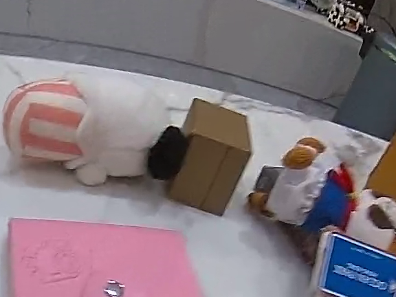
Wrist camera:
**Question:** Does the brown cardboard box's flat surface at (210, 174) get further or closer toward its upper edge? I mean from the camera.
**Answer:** Closer

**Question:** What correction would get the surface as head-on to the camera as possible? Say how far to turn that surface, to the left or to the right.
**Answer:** 0°

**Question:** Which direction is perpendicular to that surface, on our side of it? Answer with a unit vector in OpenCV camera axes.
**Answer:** [-0.01, 0.49, -0.87]

